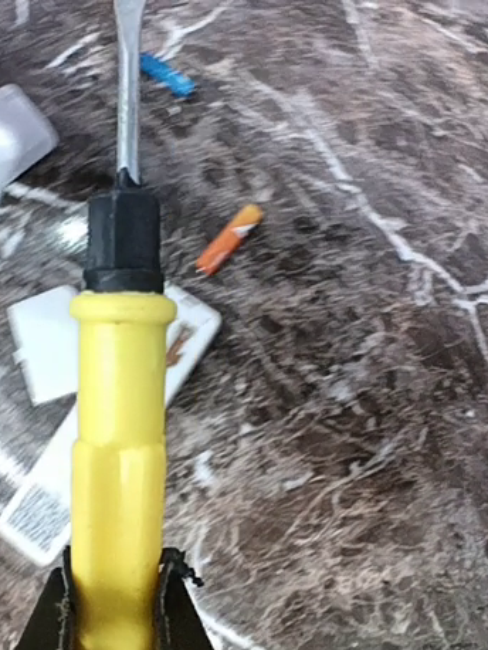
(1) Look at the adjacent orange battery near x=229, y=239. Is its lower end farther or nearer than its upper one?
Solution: Nearer
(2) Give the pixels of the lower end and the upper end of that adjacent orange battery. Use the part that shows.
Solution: x=200, y=271 and x=258, y=207
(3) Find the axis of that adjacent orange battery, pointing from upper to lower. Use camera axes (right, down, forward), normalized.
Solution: [-0.65, 0.74, -0.16]
